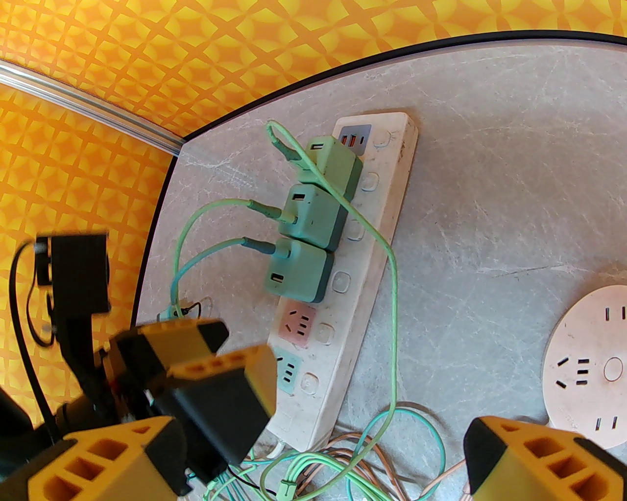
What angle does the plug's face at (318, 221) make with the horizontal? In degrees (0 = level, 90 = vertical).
86 degrees.
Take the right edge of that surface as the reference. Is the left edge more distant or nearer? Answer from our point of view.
Nearer.
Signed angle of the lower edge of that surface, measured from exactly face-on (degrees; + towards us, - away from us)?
-4
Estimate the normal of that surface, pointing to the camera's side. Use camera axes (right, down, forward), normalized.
[0.69, 0.11, -0.72]
